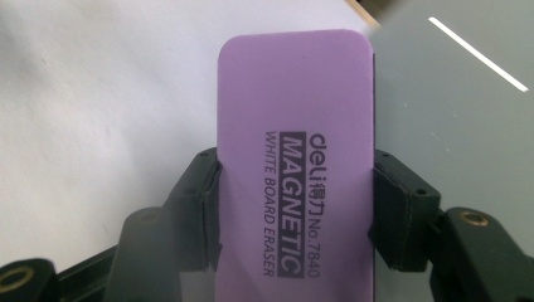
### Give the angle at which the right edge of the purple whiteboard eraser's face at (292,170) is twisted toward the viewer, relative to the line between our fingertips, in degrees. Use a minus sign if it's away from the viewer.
8

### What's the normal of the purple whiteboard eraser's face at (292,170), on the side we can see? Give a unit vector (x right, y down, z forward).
(-0.12, -0.04, -0.99)

